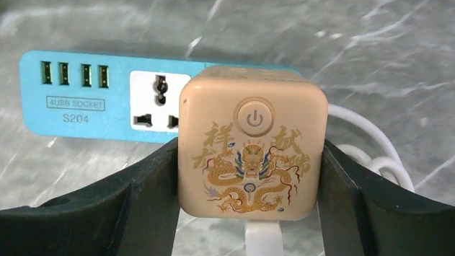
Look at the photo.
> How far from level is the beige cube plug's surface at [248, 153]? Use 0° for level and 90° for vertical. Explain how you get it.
Normal (right, down, forward): (-0.07, 0.20, -0.98)
Up: (-0.09, 0.13, -0.99)
Result: 4 degrees
